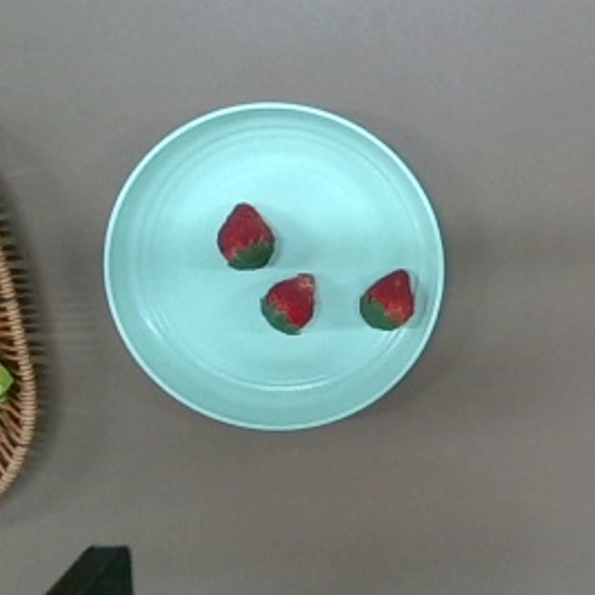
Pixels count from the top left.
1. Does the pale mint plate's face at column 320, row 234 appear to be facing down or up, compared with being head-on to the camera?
down
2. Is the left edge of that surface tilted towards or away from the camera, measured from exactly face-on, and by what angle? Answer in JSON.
{"direction": "away", "degrees": 4}
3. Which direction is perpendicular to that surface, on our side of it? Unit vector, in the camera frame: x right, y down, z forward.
[-0.09, 0.25, -0.96]
